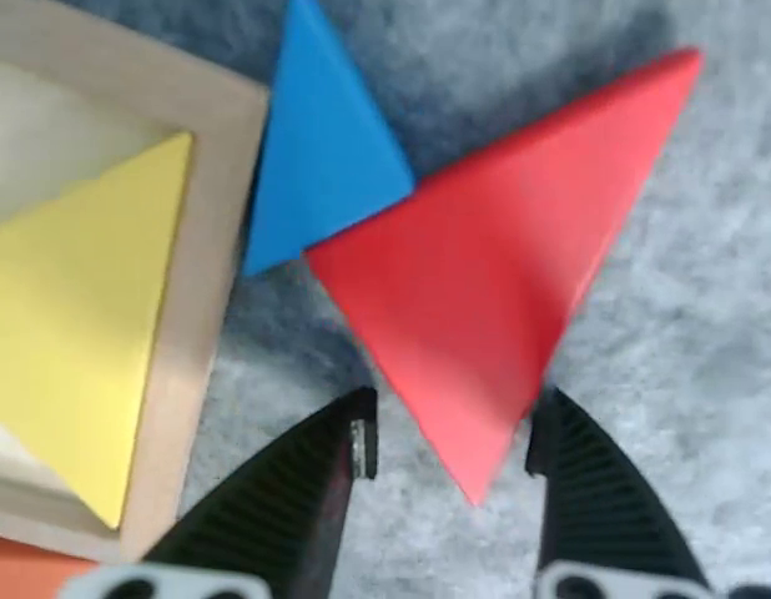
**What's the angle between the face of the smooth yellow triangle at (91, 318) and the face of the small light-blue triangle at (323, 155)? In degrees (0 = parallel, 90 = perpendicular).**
7°

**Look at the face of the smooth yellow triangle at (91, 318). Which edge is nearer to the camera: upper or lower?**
upper

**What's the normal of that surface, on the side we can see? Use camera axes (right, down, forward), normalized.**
(-0.06, 0.46, -0.88)

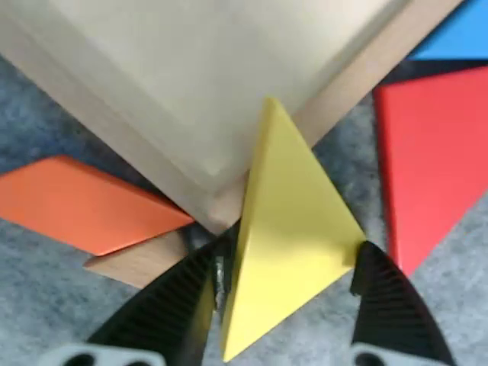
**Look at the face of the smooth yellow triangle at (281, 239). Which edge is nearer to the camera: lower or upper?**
upper

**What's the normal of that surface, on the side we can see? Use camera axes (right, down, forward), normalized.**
(0.14, 0.42, -0.89)

